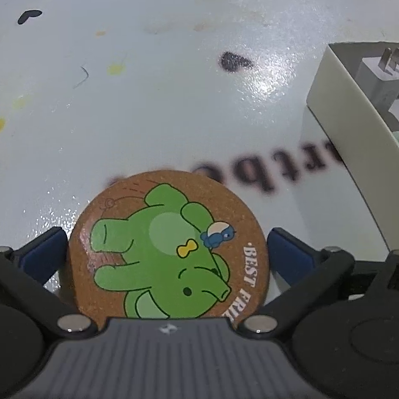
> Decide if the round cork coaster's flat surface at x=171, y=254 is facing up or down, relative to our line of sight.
Up
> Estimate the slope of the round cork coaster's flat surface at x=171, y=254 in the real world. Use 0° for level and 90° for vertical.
3°
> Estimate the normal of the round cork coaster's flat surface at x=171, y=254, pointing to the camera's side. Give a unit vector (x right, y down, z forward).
[0.08, -0.43, -0.90]
